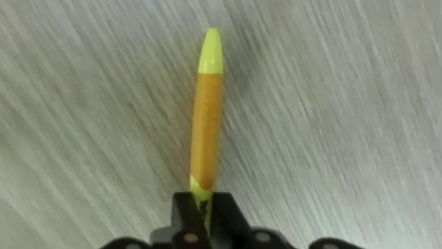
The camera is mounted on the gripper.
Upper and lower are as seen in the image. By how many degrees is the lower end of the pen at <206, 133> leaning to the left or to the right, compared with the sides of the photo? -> Left by 4 degrees
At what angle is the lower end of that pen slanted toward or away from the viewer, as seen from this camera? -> Away by 11 degrees
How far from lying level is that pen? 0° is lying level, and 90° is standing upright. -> 3 degrees
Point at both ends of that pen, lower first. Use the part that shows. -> <199, 231> and <214, 28>
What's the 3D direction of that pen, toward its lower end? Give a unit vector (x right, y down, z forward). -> x=-0.07, y=0.98, z=0.17
